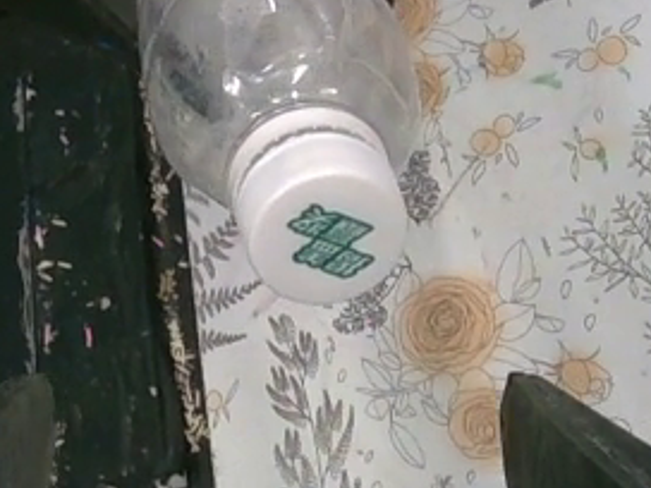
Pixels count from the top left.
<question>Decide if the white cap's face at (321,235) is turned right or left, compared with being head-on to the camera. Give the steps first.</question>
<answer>Normal (right, down, forward): (0.15, 0.52, -0.84)
Result: Right</answer>
